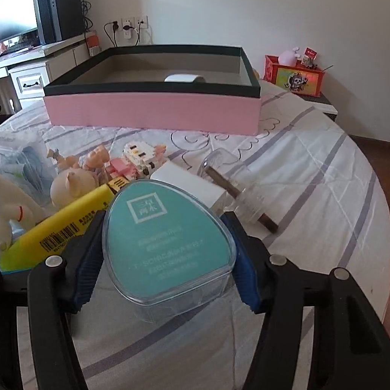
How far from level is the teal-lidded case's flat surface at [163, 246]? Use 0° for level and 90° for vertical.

1 degree.

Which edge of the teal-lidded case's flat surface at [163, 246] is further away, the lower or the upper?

Upper.

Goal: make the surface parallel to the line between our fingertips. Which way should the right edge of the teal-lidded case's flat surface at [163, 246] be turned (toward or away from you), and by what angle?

Turn it 3 degrees away from me.

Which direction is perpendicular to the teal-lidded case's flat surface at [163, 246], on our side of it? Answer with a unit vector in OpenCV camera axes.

x=0.04, y=-0.67, z=-0.74

